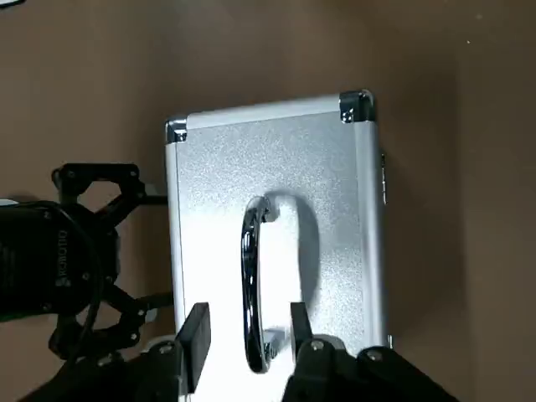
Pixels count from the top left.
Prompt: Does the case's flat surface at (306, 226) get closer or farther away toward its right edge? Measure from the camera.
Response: Closer.

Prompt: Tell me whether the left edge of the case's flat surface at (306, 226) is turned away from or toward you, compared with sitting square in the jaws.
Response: Away.

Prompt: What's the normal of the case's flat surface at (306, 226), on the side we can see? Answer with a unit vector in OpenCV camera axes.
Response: [-0.27, 0.03, -0.96]

